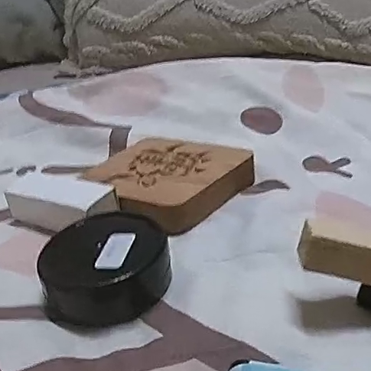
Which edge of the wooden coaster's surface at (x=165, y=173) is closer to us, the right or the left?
Right.
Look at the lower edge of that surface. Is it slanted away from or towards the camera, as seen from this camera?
Towards.
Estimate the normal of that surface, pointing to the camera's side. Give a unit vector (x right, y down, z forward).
(-0.14, -0.89, -0.43)
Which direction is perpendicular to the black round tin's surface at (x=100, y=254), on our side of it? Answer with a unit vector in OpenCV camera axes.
(-0.06, -0.88, -0.47)
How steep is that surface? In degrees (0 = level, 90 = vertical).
3°.
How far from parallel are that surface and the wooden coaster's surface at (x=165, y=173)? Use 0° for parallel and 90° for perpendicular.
5°.
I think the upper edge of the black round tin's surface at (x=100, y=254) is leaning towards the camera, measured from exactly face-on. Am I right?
No.
